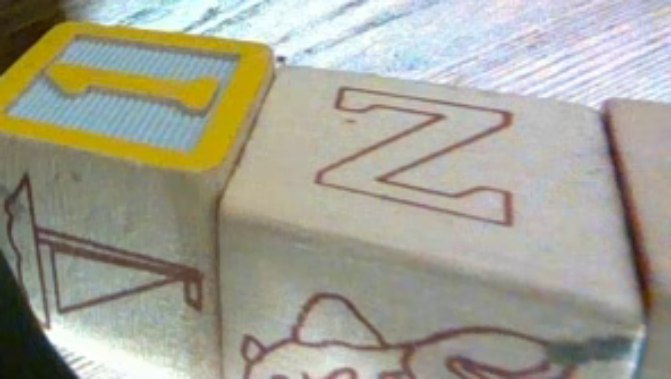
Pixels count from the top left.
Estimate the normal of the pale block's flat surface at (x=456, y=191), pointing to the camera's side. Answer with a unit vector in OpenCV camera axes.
(0.10, -0.75, -0.65)
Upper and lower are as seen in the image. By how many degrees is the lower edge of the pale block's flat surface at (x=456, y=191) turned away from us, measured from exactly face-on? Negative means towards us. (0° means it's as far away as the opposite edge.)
-50
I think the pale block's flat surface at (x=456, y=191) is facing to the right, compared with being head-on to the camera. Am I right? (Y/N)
Y
